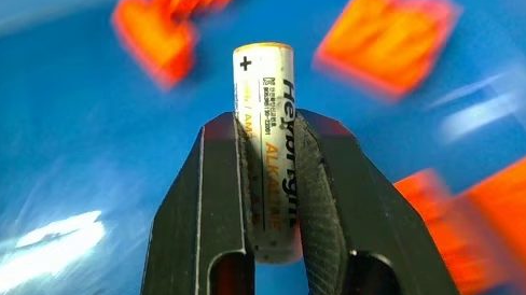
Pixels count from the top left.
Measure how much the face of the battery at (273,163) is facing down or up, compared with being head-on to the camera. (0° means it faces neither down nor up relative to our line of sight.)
Up by 1 deg.
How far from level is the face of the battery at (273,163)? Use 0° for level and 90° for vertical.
18 deg.
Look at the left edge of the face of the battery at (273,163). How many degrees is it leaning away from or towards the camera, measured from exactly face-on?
Towards the camera by 7 deg.
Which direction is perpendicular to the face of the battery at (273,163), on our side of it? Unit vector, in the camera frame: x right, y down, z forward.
[0.10, -0.06, -0.99]
